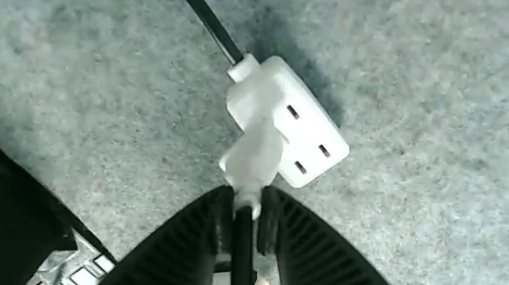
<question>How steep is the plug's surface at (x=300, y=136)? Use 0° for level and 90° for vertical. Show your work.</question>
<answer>Normal (right, down, forward): [-0.05, 0.52, -0.85]
Up: [-0.04, 0.40, -0.92]
Result: 8°</answer>
